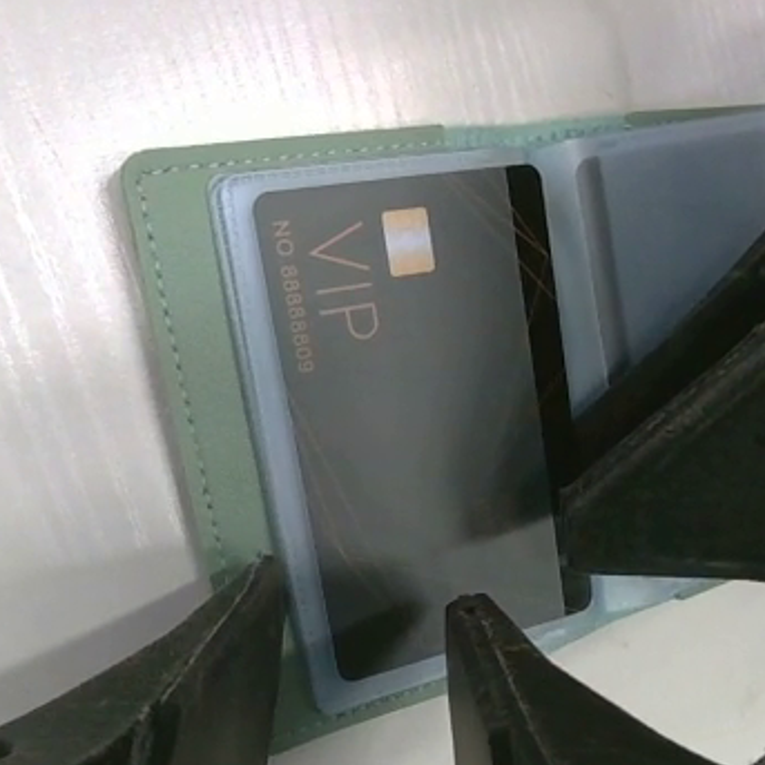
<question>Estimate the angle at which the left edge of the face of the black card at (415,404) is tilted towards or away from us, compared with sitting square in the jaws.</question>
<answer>Towards by 22°.</answer>
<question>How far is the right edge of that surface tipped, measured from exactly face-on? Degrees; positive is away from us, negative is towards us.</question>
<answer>23</answer>
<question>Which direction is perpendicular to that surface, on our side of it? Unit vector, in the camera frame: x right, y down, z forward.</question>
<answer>(0.35, -0.02, -0.94)</answer>
